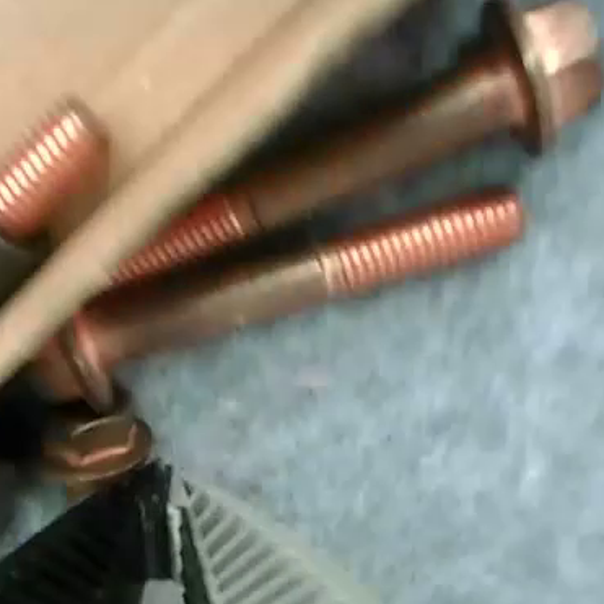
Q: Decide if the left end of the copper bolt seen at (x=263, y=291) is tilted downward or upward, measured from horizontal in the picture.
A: down
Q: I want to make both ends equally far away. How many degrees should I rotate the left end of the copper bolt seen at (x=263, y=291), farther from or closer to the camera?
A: turn it closer to the camera by 3 degrees
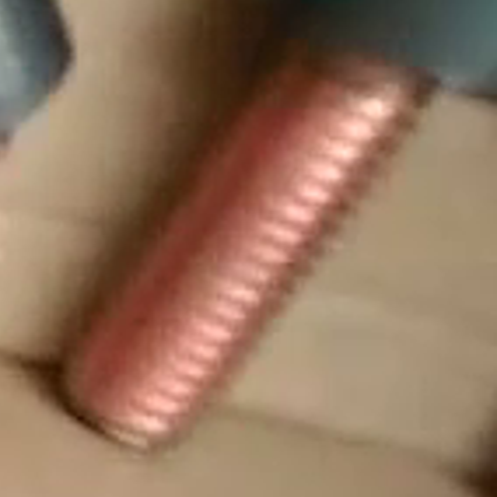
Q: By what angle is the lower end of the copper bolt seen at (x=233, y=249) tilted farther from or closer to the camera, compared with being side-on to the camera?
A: farther by 8 degrees
